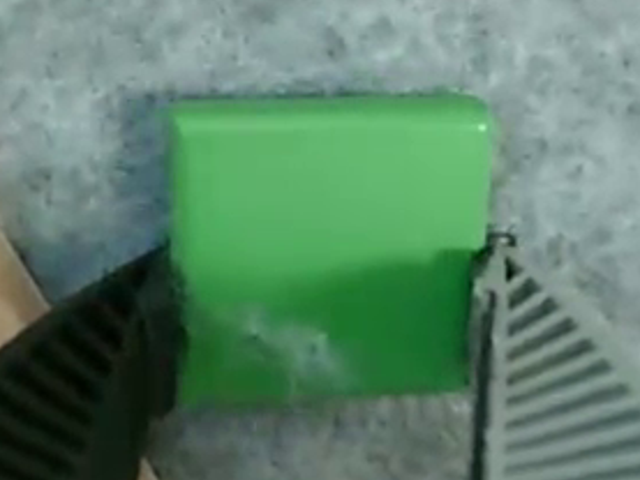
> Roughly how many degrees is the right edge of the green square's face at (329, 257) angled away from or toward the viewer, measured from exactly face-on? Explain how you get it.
Normal (right, down, forward): [0.06, 0.37, -0.93]
Result: Away from the viewer by 4 deg
